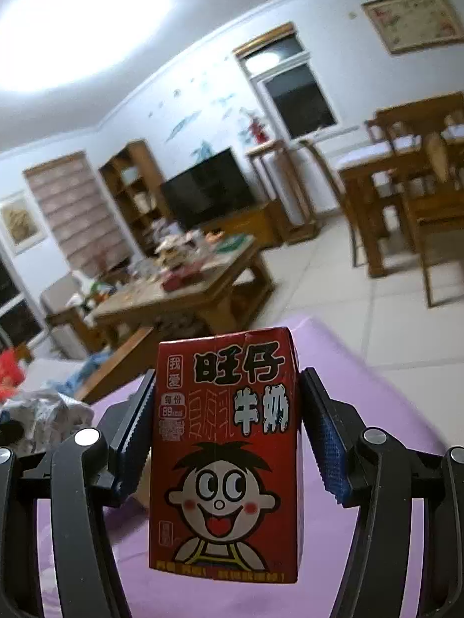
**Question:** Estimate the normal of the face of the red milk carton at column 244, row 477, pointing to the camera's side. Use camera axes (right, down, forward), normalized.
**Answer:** x=-0.17, y=-0.48, z=-0.86

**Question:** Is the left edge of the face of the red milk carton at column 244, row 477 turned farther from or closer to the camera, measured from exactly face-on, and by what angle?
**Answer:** 7° farther

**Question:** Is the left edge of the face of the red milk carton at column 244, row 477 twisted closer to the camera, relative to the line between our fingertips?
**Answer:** no

